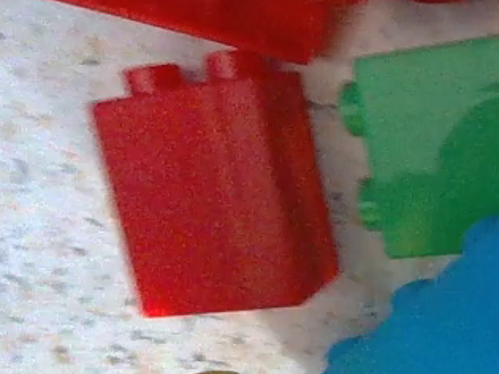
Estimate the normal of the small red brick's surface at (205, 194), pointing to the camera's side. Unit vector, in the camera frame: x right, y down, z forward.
[-0.53, 0.21, -0.82]
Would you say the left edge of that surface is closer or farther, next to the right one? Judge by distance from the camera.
Farther.
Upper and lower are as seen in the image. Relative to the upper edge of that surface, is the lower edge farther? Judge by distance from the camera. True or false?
True.
